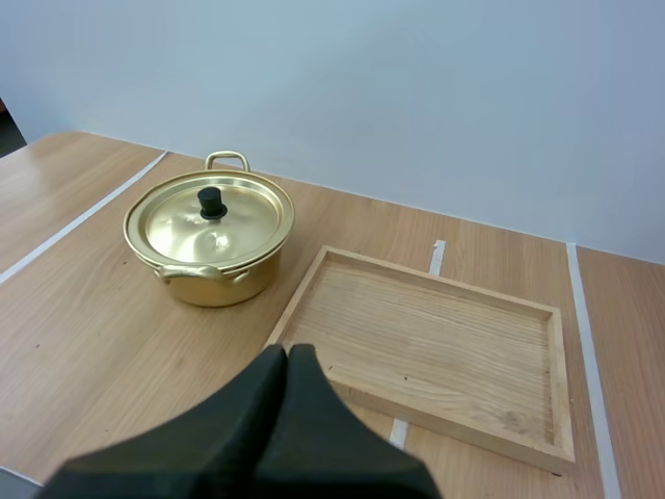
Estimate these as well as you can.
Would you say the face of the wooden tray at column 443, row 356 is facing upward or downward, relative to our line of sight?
up
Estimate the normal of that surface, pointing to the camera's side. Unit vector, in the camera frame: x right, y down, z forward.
x=0.05, y=-0.71, z=-0.70
